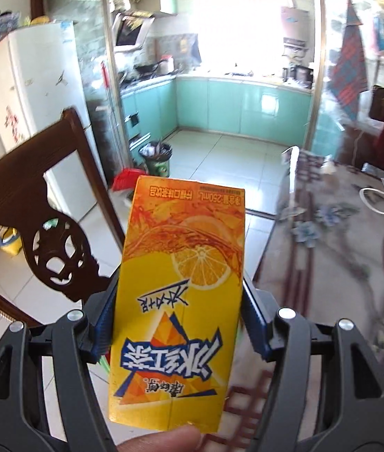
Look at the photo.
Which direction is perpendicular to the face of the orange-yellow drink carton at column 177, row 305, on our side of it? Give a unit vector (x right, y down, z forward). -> [0.08, -0.30, -0.95]
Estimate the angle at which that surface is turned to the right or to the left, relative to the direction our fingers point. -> Right by 2 degrees
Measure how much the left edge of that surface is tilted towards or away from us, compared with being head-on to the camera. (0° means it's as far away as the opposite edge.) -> Towards by 1 degree
